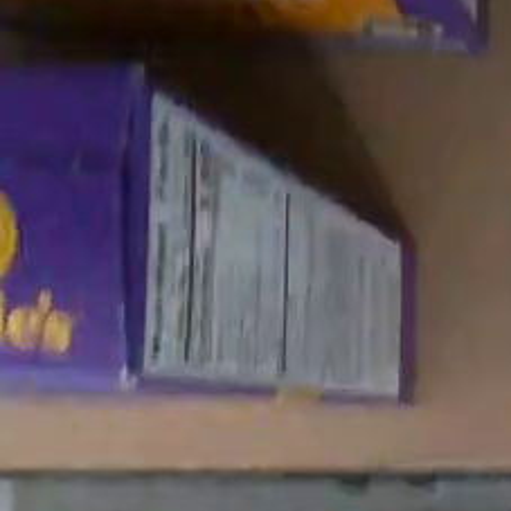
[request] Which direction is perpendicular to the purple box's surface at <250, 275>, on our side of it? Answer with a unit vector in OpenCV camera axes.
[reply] (0.95, -0.01, -0.30)
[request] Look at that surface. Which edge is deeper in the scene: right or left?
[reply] right
